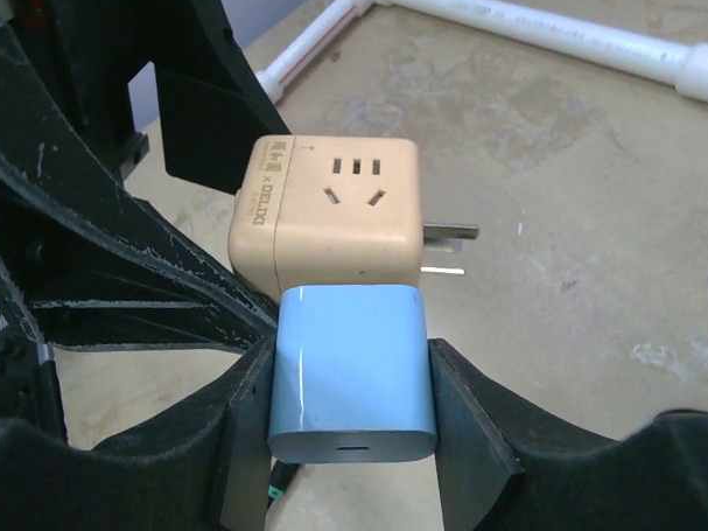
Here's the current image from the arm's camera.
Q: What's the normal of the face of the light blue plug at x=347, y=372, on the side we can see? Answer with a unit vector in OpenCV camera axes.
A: (-0.05, -0.61, -0.79)
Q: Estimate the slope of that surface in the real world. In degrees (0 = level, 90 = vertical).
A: 21°
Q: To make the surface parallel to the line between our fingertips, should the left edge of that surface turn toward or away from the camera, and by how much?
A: Turn it 2° toward the camera
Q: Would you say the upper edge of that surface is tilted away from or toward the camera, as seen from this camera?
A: Away
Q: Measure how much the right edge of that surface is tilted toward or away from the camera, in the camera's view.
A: 4° toward
